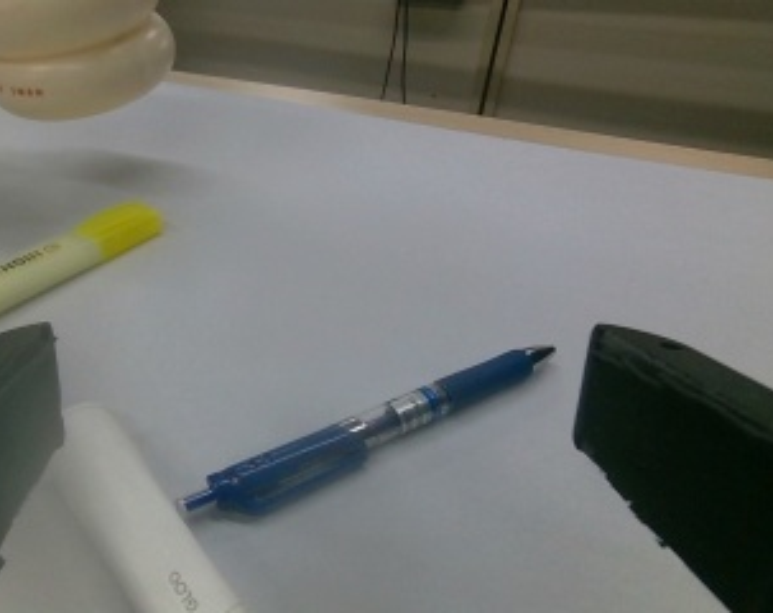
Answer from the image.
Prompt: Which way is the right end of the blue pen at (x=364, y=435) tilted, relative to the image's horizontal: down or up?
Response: Up.

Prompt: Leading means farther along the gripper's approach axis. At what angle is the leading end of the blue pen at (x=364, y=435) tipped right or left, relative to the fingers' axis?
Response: Right by 65°.

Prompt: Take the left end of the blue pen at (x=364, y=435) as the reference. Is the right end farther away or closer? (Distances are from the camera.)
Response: Farther away.

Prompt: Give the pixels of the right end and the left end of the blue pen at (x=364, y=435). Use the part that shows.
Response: (x=550, y=346) and (x=185, y=520)

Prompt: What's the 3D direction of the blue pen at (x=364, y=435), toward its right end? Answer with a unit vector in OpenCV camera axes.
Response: (0.79, -0.31, 0.52)

